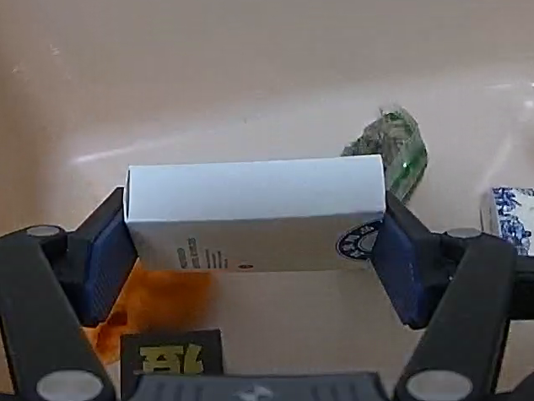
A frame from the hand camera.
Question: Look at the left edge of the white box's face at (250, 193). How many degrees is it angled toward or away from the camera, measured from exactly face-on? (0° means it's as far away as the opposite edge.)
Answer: 5 degrees away from the camera

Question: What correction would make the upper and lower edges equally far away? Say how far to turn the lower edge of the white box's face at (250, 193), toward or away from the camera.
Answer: Turn it 27 degrees away from the camera

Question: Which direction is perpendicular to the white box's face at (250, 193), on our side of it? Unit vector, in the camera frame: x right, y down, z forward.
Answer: [-0.06, -0.44, -0.90]

